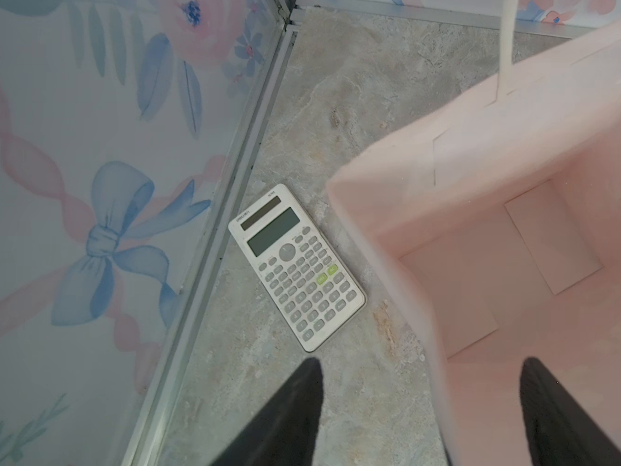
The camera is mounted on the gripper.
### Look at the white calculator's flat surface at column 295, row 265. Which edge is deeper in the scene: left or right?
left

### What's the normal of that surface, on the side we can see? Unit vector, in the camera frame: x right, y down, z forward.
x=-0.36, y=-0.20, z=-0.91

